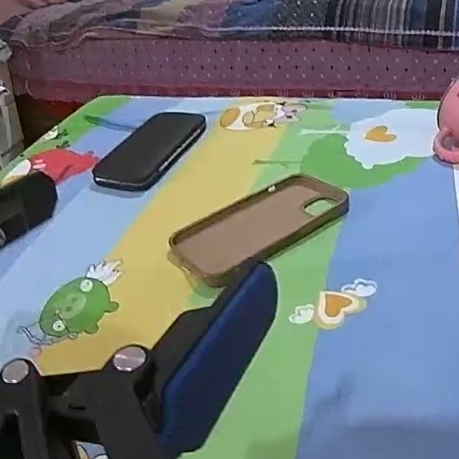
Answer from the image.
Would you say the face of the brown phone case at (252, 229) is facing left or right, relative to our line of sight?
left

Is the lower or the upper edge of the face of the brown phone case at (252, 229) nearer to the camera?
lower

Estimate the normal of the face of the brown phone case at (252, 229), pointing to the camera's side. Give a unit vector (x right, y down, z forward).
[-0.18, -0.82, -0.55]

